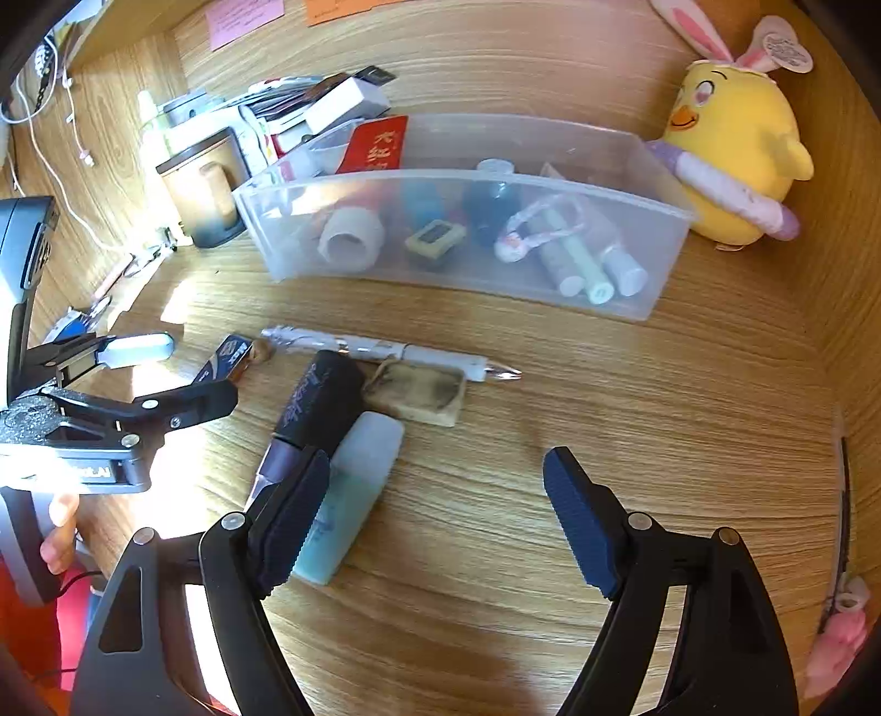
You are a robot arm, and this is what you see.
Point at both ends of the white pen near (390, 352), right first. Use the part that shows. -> (521, 372) and (260, 332)
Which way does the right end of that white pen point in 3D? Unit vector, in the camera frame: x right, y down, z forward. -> x=0.96, y=0.15, z=-0.24
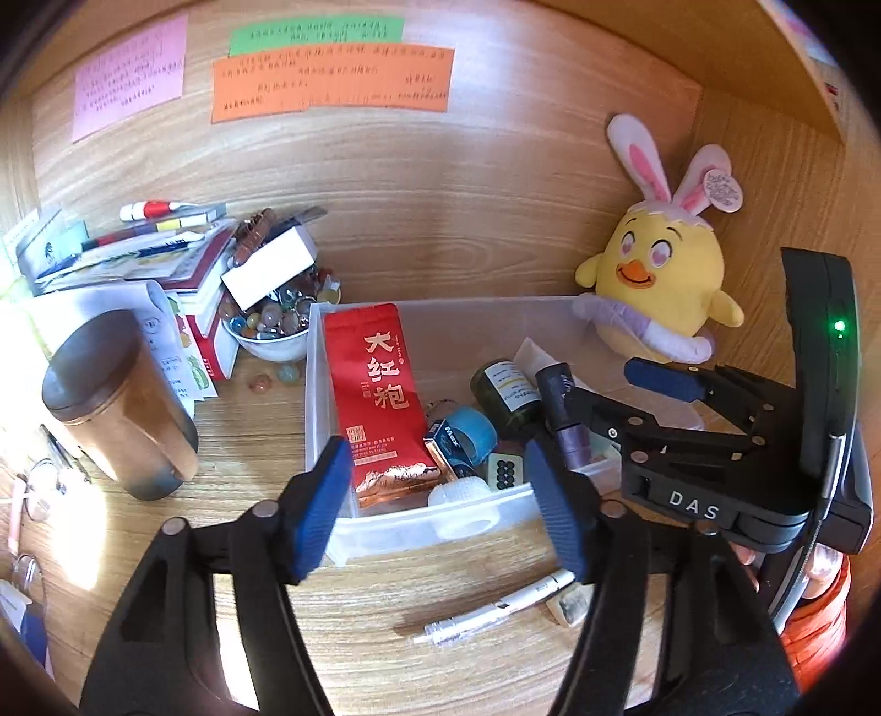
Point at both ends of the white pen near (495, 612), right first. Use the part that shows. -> (573, 573) and (413, 641)
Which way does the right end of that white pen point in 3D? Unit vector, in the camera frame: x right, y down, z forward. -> x=0.93, y=-0.18, z=0.31
